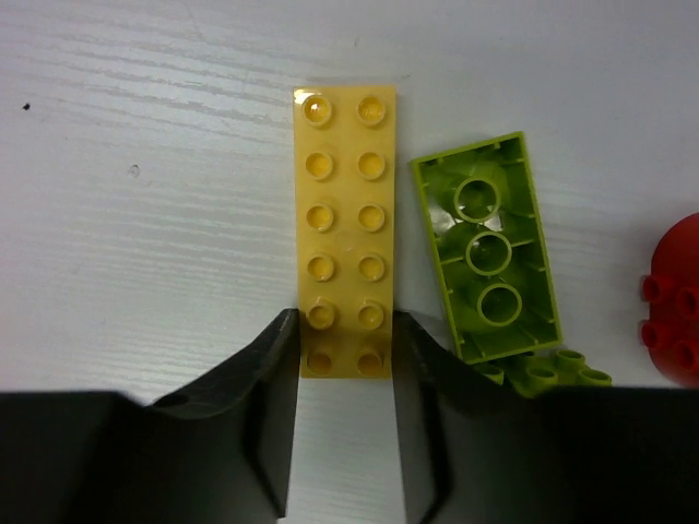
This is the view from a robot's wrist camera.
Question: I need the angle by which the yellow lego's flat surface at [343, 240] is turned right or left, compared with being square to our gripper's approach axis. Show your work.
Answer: Normal (right, down, forward): [-0.06, 0.16, -0.99]
Fingers: [0.00, -0.76, 0.65]
Result: 4 degrees left

